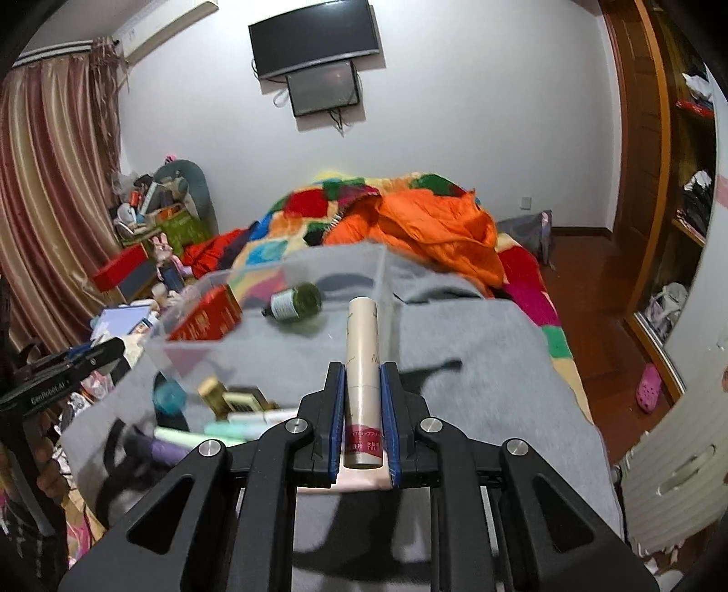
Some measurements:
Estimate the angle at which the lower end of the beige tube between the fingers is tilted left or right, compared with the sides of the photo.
0°
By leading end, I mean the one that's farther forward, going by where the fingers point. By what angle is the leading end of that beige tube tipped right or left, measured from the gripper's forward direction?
0°
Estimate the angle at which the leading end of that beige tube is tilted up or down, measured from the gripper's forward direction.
29° up
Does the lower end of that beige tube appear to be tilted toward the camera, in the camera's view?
yes
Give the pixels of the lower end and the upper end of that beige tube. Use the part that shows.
(363,468) and (362,297)
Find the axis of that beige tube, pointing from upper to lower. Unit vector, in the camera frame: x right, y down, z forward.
(0.01, 0.68, -0.74)
